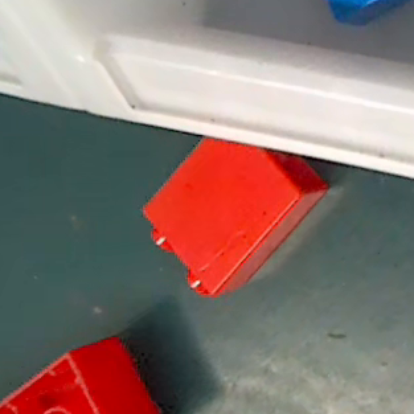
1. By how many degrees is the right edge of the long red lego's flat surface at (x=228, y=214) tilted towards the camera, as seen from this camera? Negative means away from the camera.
32
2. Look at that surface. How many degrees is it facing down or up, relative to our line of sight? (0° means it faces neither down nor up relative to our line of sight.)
down by 5°
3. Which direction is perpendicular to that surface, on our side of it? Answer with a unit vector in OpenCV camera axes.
[-0.55, 0.07, -0.83]
